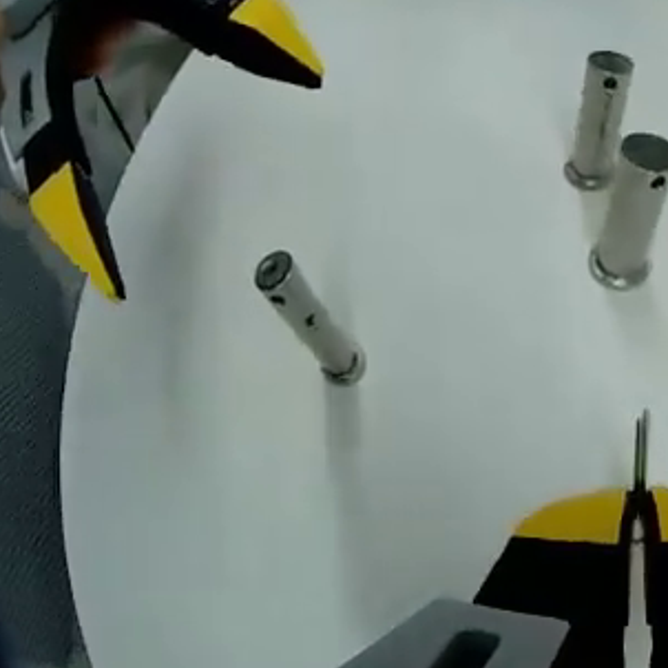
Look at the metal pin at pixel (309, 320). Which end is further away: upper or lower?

Lower.

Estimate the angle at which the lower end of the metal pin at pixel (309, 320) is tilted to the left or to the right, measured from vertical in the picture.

38° right.

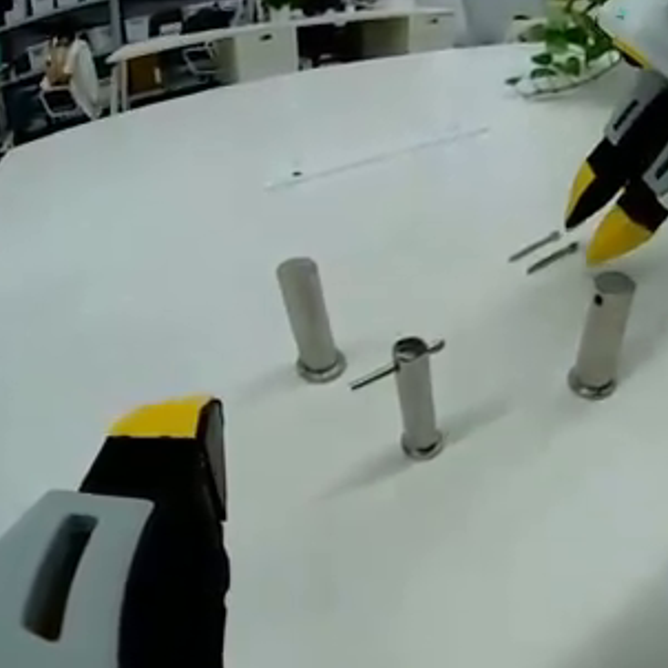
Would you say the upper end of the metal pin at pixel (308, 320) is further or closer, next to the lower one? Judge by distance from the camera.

Closer.

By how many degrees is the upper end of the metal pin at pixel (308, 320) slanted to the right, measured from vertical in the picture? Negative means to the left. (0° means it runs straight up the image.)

-14

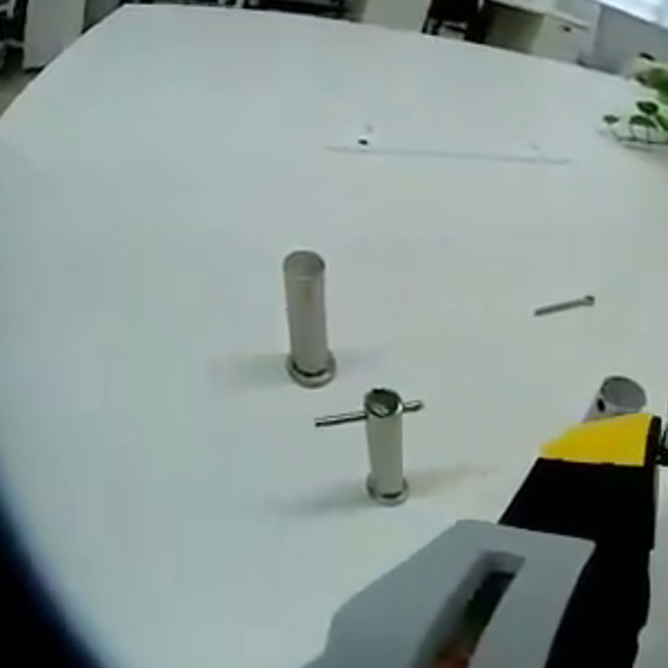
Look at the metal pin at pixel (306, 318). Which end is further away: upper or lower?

Lower.

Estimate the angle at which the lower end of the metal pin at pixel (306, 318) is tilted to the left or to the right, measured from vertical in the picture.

5° right.

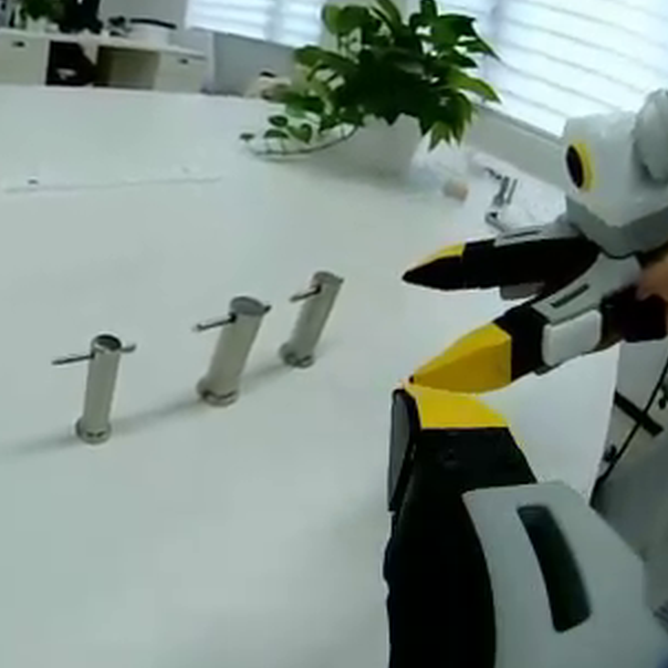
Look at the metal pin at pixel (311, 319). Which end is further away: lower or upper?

Lower.

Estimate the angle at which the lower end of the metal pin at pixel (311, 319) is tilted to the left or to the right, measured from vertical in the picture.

21° left.

